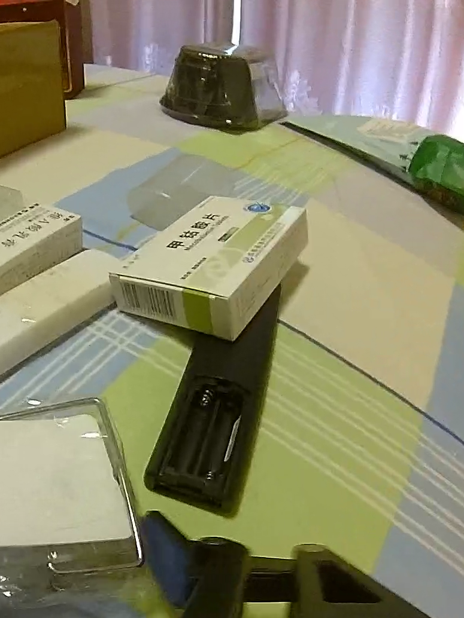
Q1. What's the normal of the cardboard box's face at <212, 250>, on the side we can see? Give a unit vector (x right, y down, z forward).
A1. [-0.04, -0.83, -0.56]

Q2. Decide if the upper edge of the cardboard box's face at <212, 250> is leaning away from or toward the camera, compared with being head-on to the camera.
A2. Away.

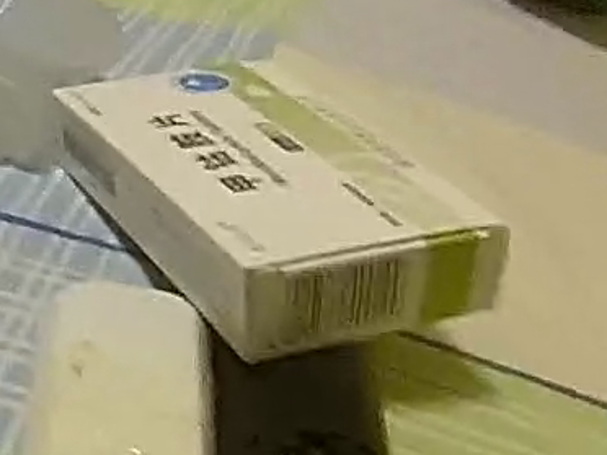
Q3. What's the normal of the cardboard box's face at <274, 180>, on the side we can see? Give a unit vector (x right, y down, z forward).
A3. [0.06, -0.88, -0.46]

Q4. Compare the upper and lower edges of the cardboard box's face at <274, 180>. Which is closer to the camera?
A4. Lower.

